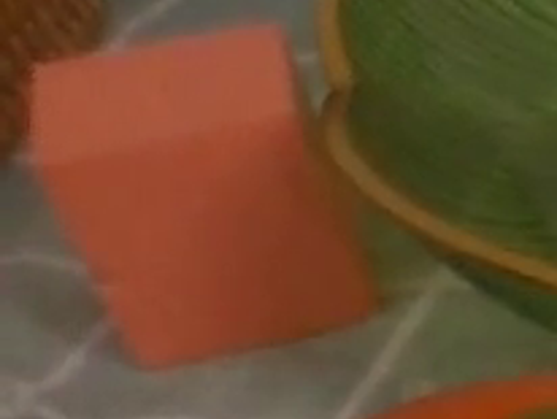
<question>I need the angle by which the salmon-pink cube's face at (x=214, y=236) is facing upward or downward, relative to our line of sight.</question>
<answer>Downward by 27°.</answer>
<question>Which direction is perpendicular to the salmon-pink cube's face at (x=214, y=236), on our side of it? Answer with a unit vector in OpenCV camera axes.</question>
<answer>[-0.02, 0.44, -0.90]</answer>
